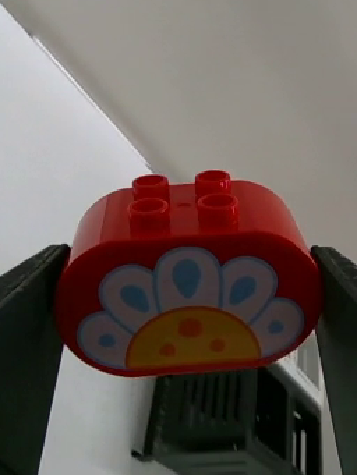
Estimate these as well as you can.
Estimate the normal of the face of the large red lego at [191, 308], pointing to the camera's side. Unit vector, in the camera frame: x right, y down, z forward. (0.00, 0.44, -0.90)
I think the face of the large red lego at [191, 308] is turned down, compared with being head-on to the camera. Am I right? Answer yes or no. Yes
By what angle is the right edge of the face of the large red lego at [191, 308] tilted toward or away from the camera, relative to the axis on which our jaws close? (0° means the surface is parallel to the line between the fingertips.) Away from the camera by 3°
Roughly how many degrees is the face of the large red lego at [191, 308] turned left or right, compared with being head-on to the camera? Right by 2°
